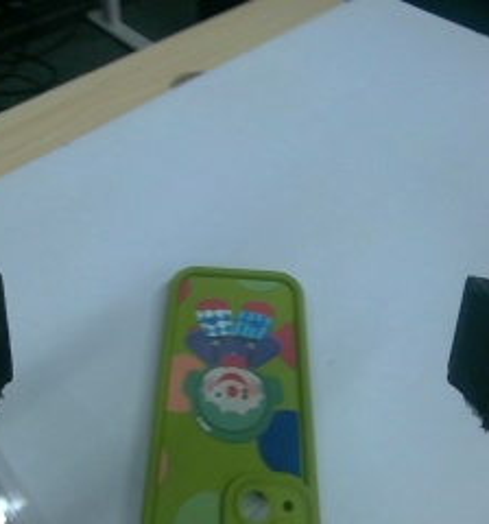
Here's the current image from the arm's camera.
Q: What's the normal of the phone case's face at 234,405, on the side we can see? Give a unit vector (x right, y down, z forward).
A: [0.10, -0.60, -0.79]
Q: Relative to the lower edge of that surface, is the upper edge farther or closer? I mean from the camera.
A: Farther.
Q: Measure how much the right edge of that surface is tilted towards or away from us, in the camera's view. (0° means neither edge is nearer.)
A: 5° away.
